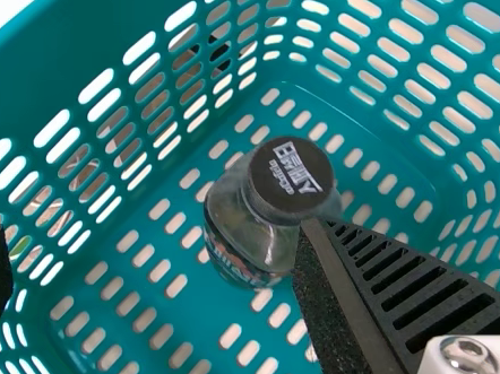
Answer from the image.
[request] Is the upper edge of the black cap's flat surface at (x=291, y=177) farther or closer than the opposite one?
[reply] farther
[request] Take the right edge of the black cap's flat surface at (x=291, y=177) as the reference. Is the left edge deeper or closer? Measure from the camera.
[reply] closer
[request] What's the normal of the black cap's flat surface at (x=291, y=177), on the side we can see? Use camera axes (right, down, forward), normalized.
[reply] (0.15, -0.33, -0.93)
